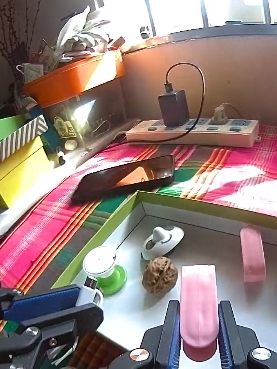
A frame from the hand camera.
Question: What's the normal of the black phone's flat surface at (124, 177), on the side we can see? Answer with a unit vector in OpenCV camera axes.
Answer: (-0.29, -0.82, -0.49)

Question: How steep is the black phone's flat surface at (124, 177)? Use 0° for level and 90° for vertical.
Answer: 0°

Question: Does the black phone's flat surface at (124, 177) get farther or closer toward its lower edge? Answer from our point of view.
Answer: closer

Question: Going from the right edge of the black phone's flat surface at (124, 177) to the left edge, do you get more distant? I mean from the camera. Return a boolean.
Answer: true

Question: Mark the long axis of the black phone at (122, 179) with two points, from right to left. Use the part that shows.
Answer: (175, 167) and (70, 194)

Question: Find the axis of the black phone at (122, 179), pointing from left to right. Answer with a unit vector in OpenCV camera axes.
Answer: (0.95, -0.22, -0.20)

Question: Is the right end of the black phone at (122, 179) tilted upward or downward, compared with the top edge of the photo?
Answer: upward

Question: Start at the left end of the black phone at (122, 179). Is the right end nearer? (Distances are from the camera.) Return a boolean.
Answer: true

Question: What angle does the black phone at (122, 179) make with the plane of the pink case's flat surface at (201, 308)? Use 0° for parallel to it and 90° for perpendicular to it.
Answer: 2°

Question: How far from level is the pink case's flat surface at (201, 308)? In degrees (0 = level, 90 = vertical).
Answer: 4°

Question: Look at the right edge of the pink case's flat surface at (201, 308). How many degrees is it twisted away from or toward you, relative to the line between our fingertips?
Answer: toward me by 6°

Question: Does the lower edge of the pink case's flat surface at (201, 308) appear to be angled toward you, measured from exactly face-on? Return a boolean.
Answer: true

